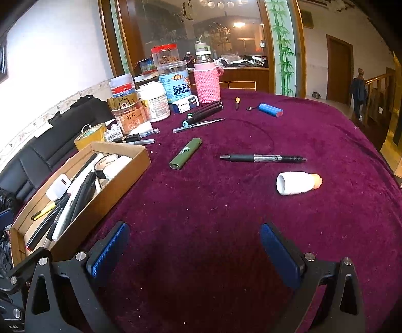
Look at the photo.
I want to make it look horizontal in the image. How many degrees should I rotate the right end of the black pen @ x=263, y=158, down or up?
turn it up by 1 deg
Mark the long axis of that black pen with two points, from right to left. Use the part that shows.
x=306, y=160 and x=219, y=158
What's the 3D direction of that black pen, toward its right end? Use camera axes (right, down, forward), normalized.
x=0.98, y=0.00, z=-0.21
